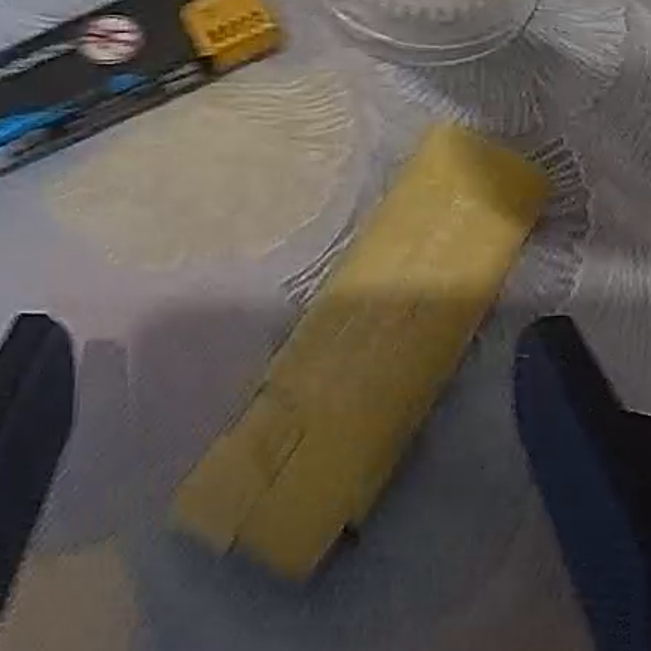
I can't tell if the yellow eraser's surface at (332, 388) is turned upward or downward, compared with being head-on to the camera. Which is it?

upward

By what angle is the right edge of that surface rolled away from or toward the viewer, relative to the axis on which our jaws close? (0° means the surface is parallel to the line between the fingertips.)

toward the viewer by 3 deg

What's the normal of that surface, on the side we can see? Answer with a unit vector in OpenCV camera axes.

[0.00, -0.38, -0.93]

